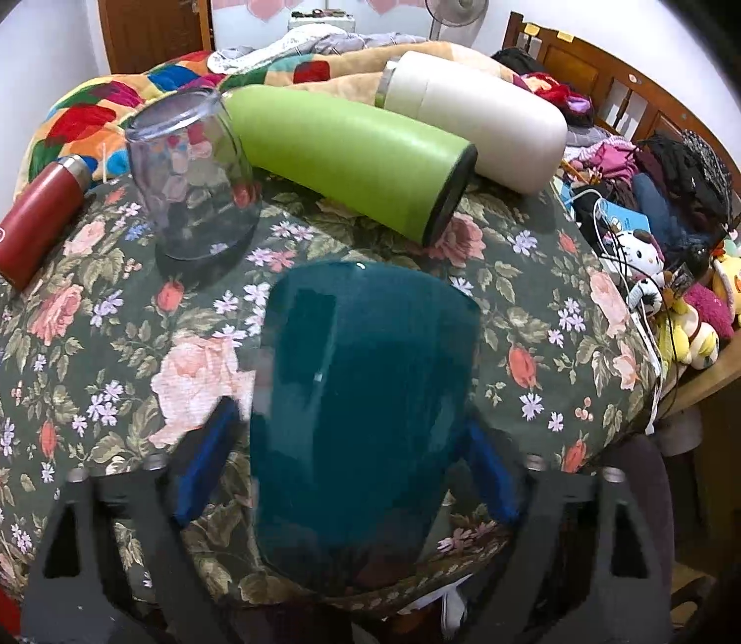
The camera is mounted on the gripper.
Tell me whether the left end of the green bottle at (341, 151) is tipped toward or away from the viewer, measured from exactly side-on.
Away from the viewer.
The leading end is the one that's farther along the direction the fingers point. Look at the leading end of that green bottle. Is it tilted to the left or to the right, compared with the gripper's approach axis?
To the left.
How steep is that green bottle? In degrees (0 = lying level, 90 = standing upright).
0°.
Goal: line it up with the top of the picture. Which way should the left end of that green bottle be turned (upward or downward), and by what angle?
Turn it downward by 21°.
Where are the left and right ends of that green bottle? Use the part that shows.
(220, 114) and (456, 205)
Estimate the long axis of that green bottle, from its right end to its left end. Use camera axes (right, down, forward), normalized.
[-0.82, -0.55, 0.18]
